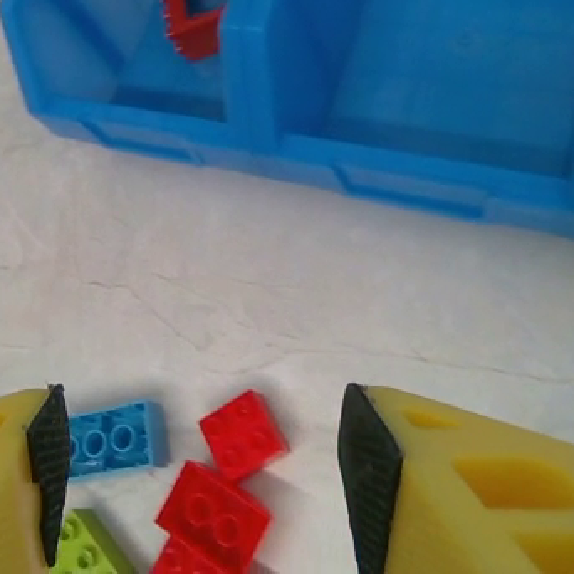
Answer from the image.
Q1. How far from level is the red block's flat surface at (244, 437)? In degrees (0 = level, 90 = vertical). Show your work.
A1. Normal (right, down, forward): [-0.23, -0.24, -0.94]
Up: [-0.25, -0.26, -0.93]
Result: 2 degrees.

